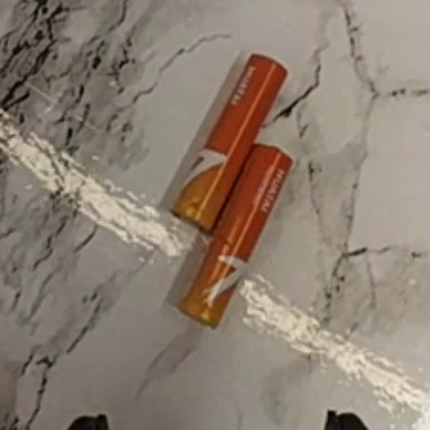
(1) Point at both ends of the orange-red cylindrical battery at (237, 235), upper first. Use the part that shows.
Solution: (275, 148) and (198, 321)
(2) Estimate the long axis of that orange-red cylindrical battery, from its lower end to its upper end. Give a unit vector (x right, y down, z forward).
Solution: [0.41, -0.90, 0.13]
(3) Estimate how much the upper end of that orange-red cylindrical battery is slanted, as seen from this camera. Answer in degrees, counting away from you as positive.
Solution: 7
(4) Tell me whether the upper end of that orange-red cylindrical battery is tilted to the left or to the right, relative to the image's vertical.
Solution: right
